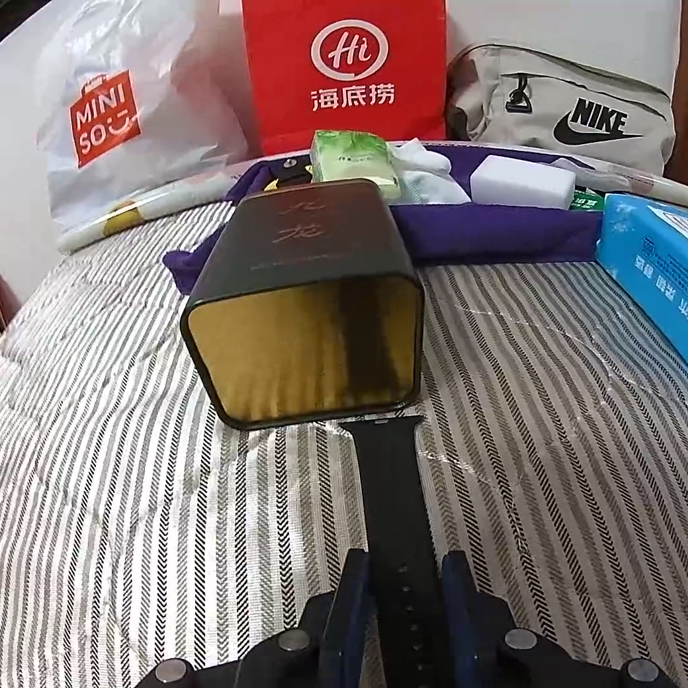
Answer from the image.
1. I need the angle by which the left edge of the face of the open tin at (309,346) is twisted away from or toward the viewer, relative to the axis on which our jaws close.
9 degrees toward.
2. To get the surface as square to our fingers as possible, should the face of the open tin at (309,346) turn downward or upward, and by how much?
Turn it 39 degrees up.
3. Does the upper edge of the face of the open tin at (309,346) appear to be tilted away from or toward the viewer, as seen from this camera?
Toward.
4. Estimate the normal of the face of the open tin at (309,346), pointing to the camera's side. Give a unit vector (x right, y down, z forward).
[0.06, 0.61, -0.79]
